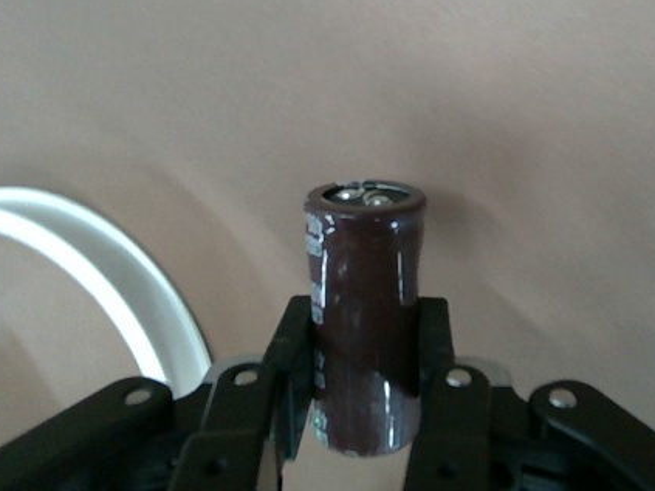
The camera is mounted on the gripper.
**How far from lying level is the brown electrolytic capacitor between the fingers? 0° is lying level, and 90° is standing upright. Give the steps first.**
Ends: upper x=366, y=181; lower x=365, y=456
Axis, lower to upper (right, down, forward): [-0.02, -0.94, -0.33]
Up: [-0.39, 0.32, -0.87]
Result: 0°

